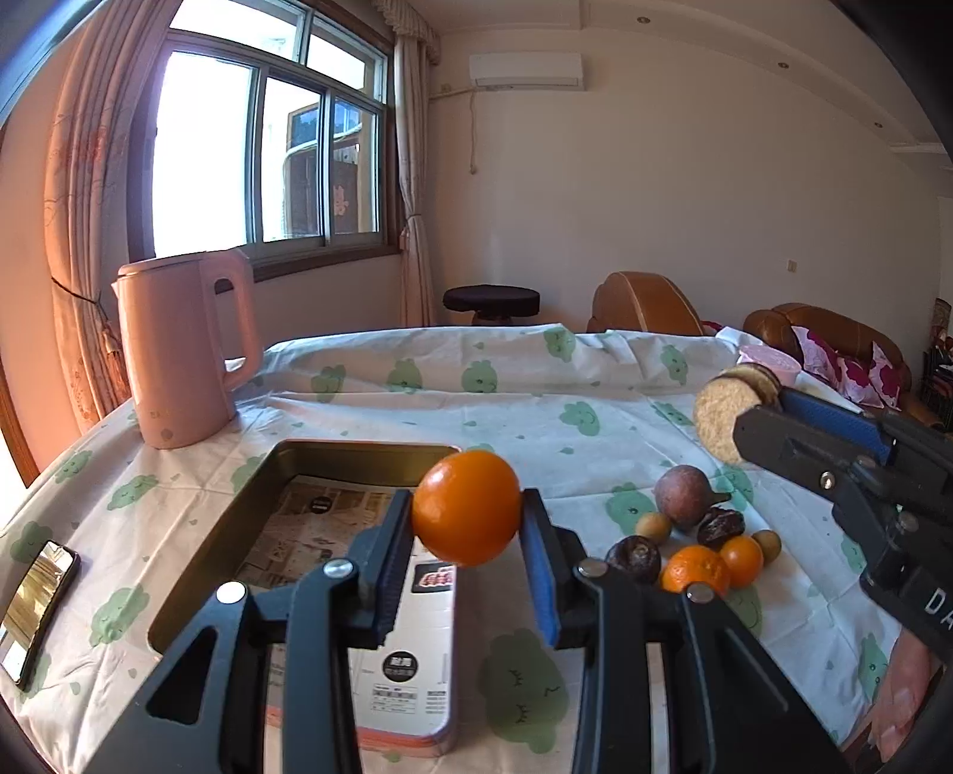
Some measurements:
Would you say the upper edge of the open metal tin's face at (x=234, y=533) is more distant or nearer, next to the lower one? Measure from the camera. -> Nearer
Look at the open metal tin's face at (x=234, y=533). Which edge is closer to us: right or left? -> The left edge
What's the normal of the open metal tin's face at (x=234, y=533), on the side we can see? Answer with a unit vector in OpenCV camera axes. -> (1.00, 0.09, 0.03)
